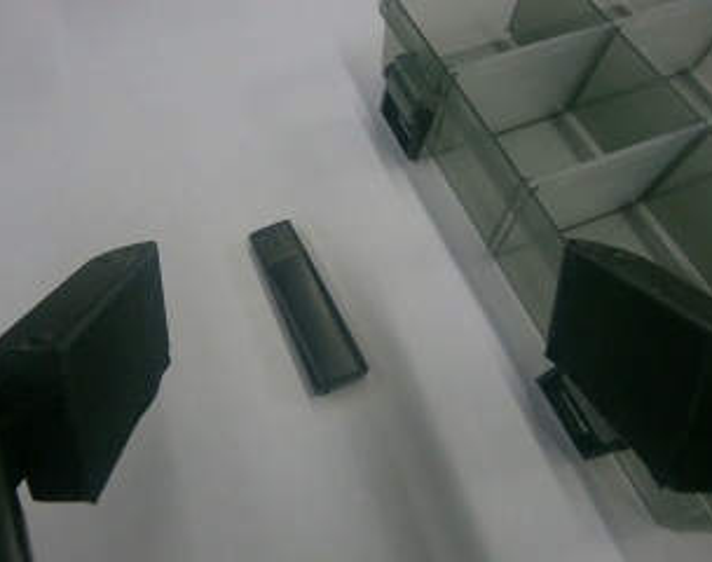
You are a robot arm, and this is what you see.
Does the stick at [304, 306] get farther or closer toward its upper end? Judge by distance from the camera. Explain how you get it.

Ends: upper [265, 227]; lower [344, 385]
Axis, lower to upper (right, down, forward): (-0.45, -0.81, 0.36)
Result: farther

